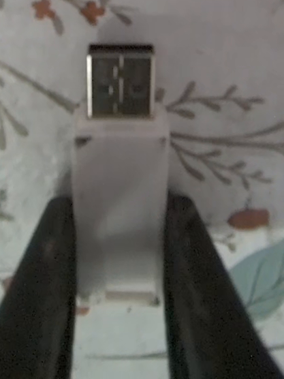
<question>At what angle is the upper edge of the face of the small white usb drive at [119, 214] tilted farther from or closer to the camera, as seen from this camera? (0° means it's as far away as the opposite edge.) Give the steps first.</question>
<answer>Normal (right, down, forward): [0.02, 0.65, -0.76]
Result: 43° closer.</answer>
